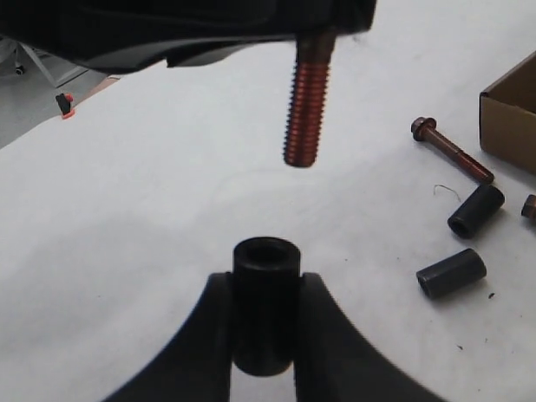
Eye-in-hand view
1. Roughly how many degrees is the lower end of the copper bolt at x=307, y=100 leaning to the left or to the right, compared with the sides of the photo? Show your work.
Ends: lower x=298, y=167; upper x=317, y=28
Result: left by 8°
